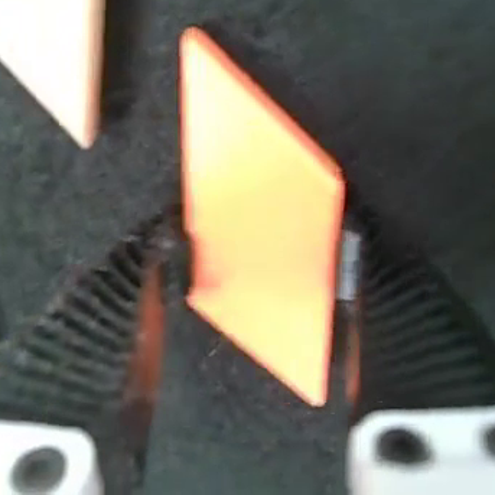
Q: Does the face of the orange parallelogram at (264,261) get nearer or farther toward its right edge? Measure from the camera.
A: nearer
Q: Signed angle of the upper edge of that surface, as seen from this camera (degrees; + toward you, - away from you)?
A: 36
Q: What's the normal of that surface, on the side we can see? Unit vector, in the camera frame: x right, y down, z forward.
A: x=-0.17, y=0.57, z=-0.81
